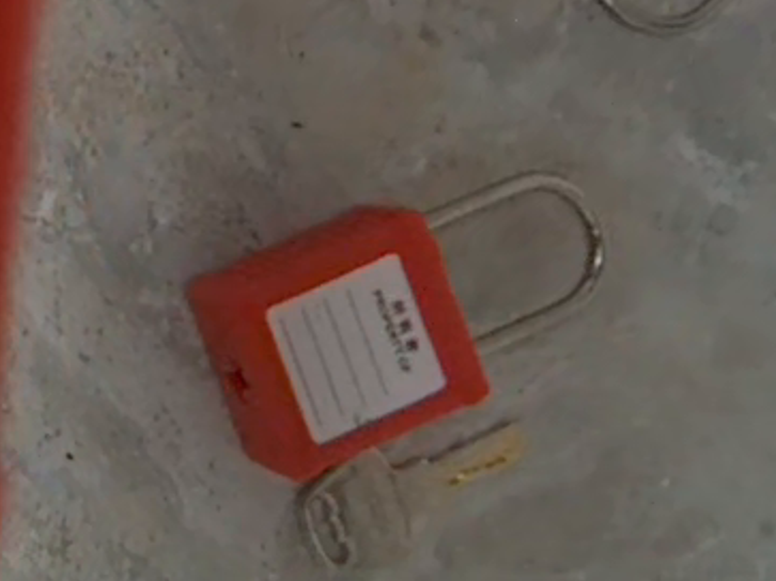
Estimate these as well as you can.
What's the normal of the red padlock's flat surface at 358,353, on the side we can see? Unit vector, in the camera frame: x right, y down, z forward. [0.51, 0.09, -0.86]
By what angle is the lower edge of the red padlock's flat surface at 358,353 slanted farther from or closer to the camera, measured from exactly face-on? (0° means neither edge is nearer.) 8 deg farther
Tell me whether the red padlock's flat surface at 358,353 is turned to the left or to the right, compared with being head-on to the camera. right
